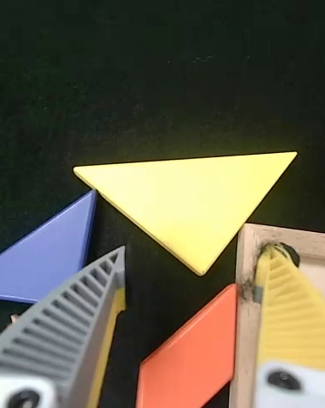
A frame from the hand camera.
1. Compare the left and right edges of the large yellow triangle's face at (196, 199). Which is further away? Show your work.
Normal (right, down, forward): [0.08, -0.25, -0.97]
Result: right
